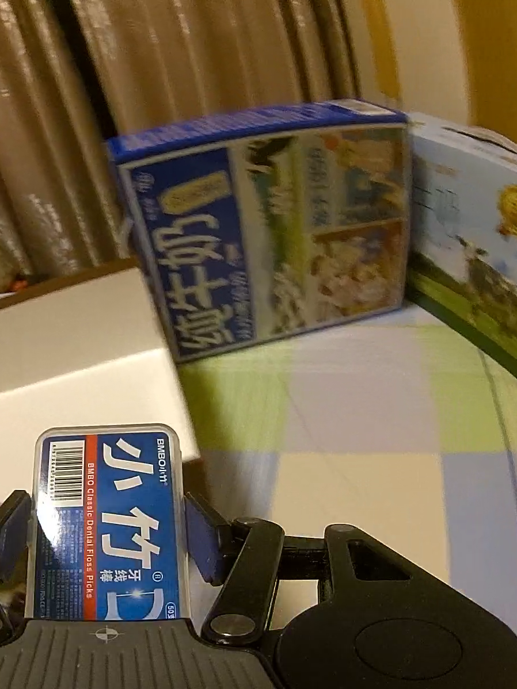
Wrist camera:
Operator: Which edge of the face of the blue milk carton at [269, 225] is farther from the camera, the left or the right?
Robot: right
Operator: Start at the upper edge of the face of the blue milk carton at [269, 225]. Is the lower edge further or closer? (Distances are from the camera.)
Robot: further
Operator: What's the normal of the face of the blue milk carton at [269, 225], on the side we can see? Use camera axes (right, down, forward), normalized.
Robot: (0.31, 0.60, -0.73)
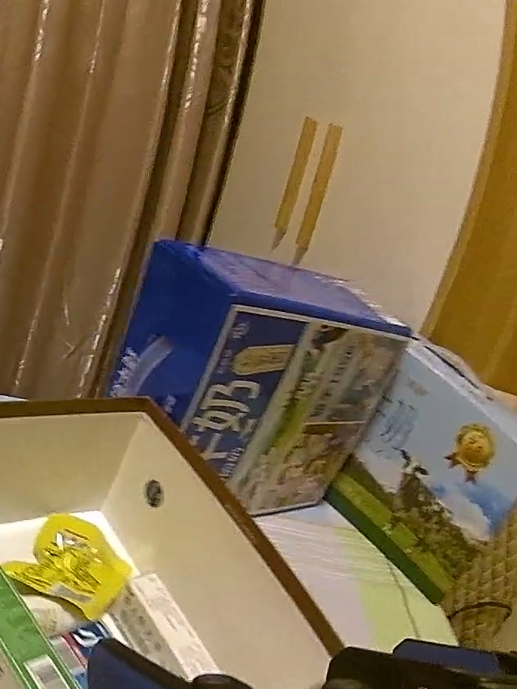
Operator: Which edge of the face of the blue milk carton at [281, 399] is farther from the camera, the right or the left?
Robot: right
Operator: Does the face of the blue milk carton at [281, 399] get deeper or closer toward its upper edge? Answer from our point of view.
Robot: closer
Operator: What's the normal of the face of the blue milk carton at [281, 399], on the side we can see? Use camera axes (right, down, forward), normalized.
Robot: (0.63, 0.52, -0.58)
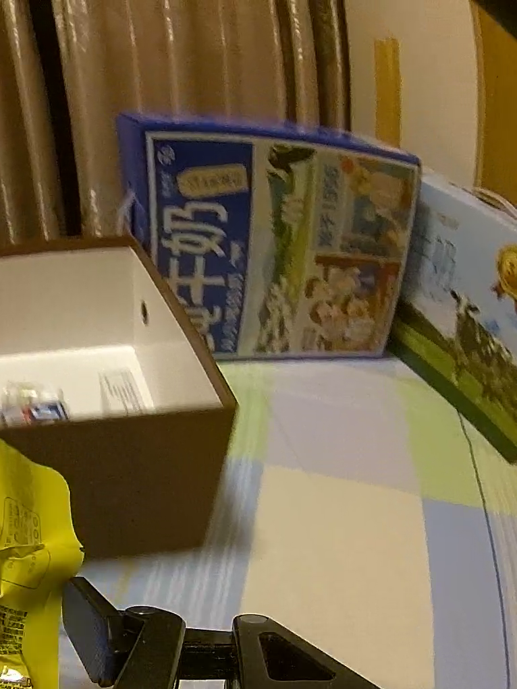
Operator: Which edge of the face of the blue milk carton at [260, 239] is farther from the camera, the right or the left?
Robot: right
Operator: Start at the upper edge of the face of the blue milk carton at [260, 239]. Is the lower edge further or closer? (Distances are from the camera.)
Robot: further
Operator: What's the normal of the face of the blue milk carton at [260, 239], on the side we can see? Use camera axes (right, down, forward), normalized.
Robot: (0.35, 0.53, -0.77)
